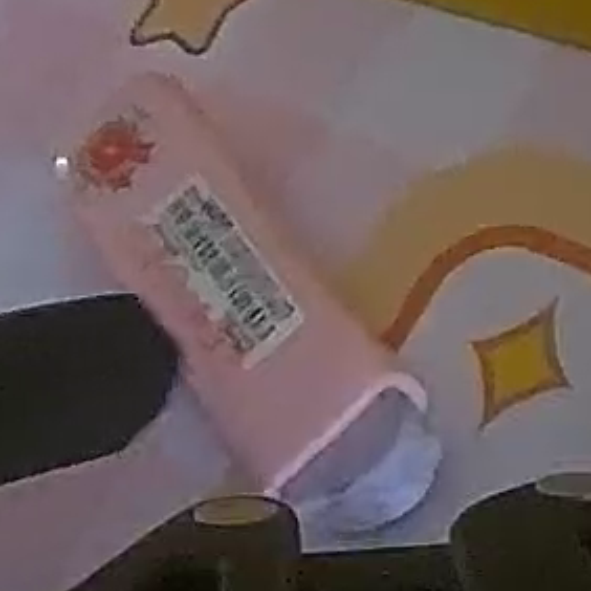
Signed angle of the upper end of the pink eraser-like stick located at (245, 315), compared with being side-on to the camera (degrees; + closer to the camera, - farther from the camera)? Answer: -35
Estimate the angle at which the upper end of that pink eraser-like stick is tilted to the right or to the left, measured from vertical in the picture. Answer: left by 33 degrees
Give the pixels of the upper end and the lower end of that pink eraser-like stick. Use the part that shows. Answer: (112, 97) and (391, 525)
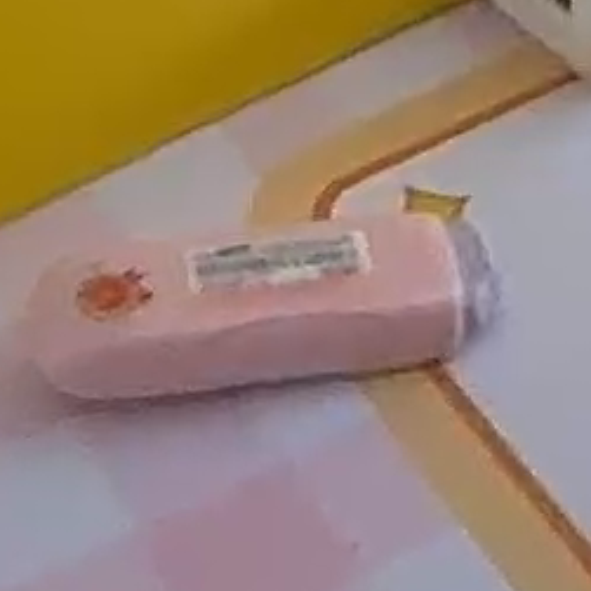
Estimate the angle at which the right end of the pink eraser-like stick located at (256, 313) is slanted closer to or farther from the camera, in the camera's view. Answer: farther by 5 degrees
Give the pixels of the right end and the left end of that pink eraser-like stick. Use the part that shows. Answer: (487, 282) and (24, 341)
